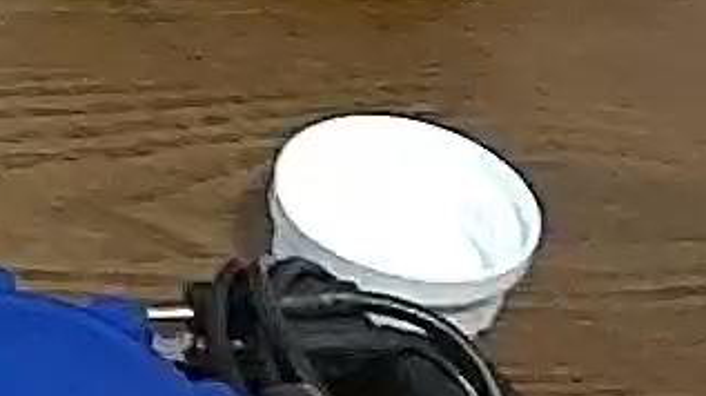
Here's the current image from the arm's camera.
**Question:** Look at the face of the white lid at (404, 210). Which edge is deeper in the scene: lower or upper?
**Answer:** upper

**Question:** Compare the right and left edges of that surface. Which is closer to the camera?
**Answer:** left

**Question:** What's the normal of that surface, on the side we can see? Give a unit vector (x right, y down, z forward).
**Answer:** x=0.24, y=-0.77, z=-0.60

